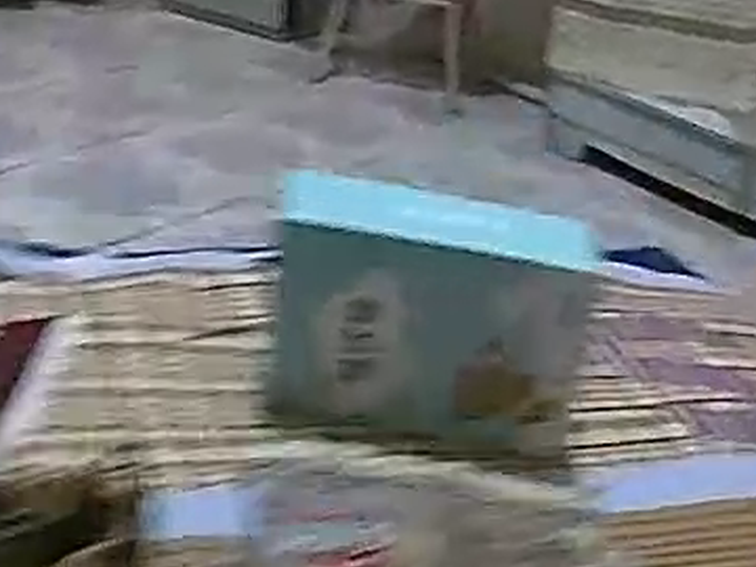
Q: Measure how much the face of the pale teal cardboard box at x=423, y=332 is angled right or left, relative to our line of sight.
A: 0°
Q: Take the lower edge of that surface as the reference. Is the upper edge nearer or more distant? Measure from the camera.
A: nearer
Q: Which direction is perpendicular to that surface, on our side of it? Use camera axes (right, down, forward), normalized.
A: (-0.03, 0.35, -0.94)
